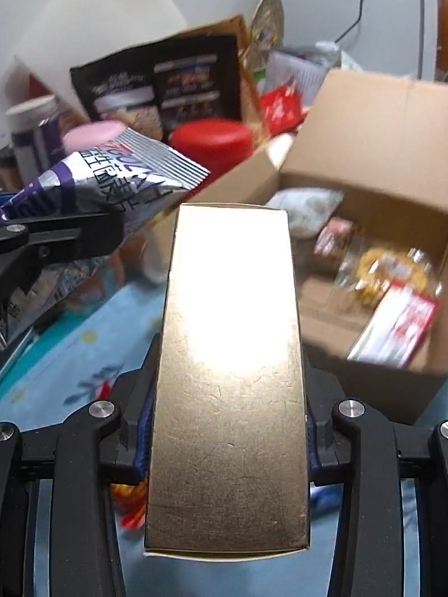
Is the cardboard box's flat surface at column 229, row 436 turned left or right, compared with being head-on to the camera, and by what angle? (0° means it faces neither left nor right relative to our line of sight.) 0 deg
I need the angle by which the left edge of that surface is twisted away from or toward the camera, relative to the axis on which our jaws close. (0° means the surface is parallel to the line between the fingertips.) away from the camera by 1 deg
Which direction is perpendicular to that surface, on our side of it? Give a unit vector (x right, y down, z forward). [-0.02, -0.50, -0.87]
